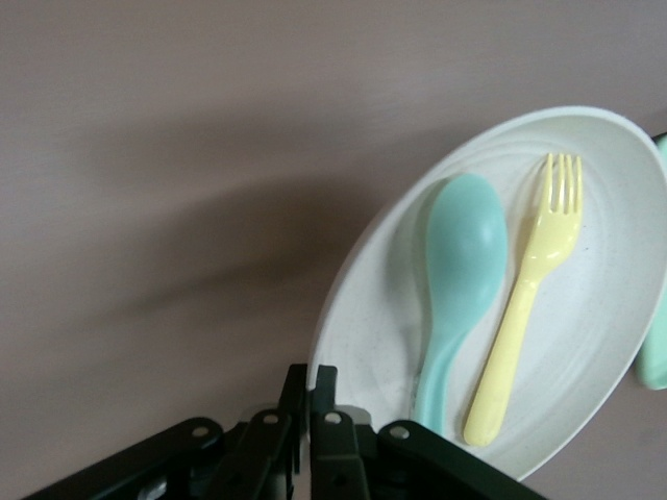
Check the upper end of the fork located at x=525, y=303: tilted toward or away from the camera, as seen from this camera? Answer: toward
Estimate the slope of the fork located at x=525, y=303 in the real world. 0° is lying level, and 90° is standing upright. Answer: 11°
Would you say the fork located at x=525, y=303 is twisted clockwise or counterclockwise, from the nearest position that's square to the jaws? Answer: clockwise
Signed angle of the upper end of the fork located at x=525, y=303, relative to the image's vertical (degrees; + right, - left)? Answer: 20
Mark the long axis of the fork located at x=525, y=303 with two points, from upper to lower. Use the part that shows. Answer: x=578, y=156 and x=472, y=445
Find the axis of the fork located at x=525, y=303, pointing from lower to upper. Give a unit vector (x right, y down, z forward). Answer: x=0.17, y=-0.93, z=-0.32
